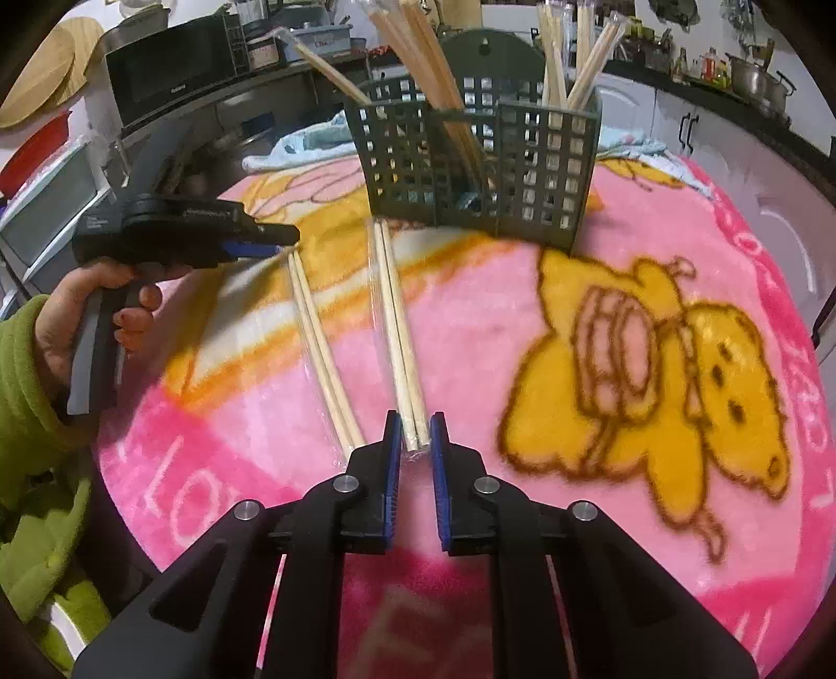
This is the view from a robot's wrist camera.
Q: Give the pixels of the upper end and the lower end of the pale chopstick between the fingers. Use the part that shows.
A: column 376, row 219 and column 412, row 451
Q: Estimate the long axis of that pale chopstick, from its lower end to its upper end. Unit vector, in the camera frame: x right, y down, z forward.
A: (-0.17, -0.75, 0.64)
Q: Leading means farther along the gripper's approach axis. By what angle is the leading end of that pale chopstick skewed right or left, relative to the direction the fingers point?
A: left by 11 degrees
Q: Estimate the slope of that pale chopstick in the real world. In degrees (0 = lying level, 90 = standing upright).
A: 0 degrees
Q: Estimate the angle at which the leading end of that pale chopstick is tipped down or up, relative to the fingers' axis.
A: up by 35 degrees
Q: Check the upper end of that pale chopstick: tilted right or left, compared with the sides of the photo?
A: left
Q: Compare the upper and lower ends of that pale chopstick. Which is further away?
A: the upper end
